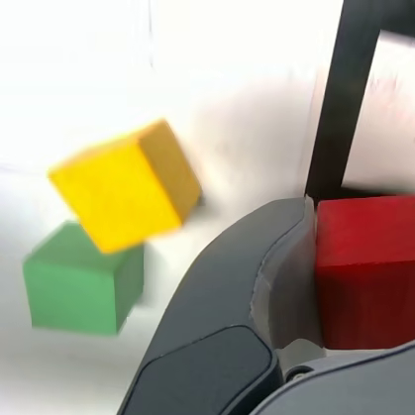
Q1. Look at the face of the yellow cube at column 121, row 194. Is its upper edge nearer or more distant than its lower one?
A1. nearer

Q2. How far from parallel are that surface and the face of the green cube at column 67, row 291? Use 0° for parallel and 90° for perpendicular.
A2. 1 degree

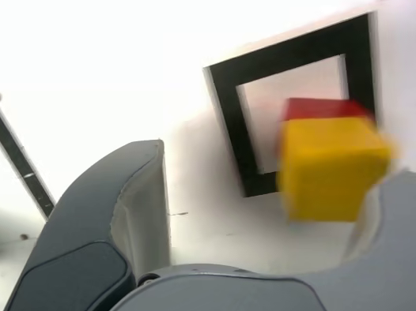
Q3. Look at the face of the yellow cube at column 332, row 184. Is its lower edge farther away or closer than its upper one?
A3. farther away

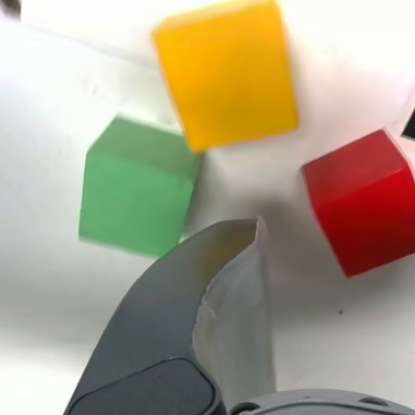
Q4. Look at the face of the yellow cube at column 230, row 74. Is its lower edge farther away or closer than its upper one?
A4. farther away

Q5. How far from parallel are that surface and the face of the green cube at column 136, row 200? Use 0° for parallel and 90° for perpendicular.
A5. 1 degree

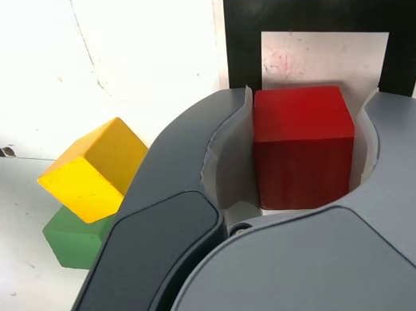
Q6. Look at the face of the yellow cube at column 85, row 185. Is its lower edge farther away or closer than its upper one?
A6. farther away

